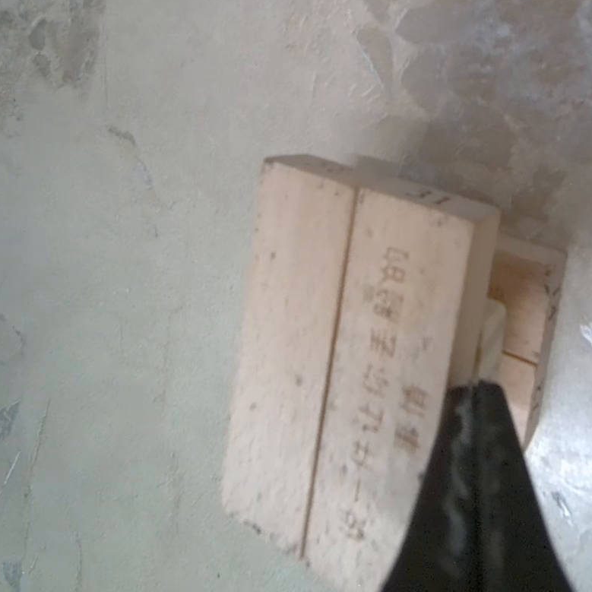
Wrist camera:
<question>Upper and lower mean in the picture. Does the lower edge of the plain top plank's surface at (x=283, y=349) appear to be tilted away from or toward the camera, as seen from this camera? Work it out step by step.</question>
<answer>Normal (right, down, forward): [-0.67, 0.24, -0.70]
Result: away from the camera</answer>
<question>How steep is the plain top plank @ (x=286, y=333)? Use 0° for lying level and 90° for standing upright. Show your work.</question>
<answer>Ends: upper (x=312, y=156); lower (x=254, y=558)
Axis, lower to upper (right, down, forward): [0.10, -0.91, -0.41]
Up: [-0.66, 0.26, -0.71]
Result: 1°</answer>
